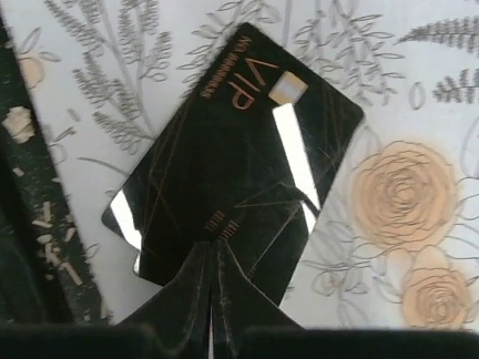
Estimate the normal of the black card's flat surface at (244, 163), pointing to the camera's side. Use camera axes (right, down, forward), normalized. [0.07, 0.04, -1.00]
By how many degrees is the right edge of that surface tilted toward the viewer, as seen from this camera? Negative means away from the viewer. -5
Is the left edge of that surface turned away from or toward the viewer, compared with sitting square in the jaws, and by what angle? toward the viewer by 1 degree
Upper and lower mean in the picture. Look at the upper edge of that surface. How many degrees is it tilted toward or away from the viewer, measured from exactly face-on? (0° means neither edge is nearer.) 0 degrees
